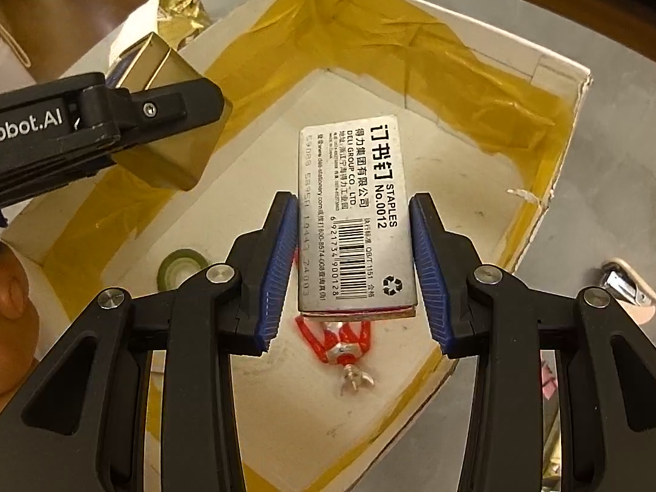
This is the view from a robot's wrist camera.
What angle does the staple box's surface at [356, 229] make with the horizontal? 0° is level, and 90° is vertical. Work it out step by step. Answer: Normal (right, down, forward): [-0.16, -0.22, -0.96]
Up: [-0.13, -0.31, -0.94]
Result: 5 deg
